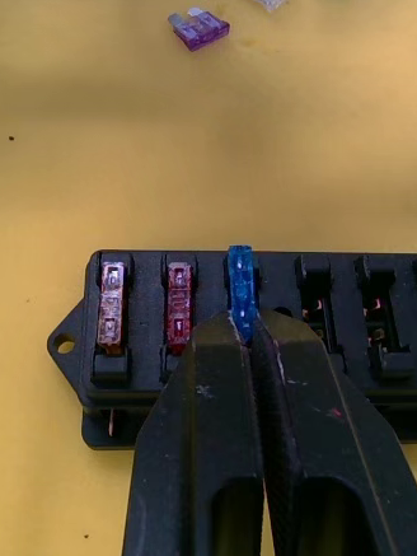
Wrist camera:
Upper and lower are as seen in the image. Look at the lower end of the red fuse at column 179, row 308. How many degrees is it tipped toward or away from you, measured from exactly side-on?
toward by 19°
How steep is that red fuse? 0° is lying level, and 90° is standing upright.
2°
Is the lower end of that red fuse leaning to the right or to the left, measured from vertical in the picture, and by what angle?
left by 3°
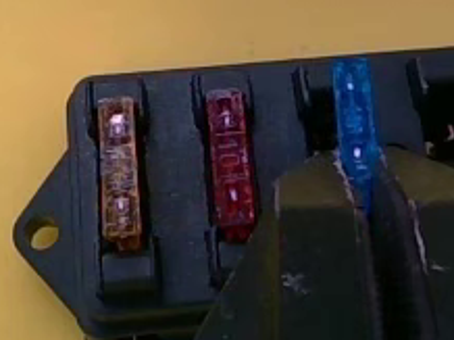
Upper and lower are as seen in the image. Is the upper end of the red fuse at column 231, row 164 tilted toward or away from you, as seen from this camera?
away
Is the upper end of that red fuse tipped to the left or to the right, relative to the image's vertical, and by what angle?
left by 6°
